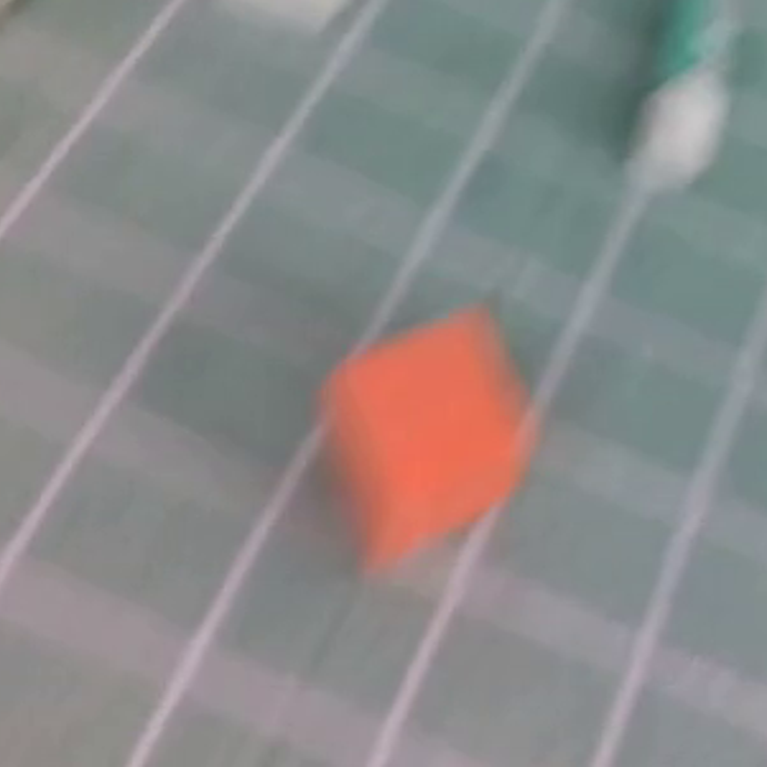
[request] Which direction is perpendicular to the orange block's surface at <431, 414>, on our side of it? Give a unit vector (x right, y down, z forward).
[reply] x=0.08, y=-0.38, z=-0.92
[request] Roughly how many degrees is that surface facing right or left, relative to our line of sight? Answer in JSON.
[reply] {"direction": "right", "degrees": 6}
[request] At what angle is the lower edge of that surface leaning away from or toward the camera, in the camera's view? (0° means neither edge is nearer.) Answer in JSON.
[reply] {"direction": "toward", "degrees": 22}
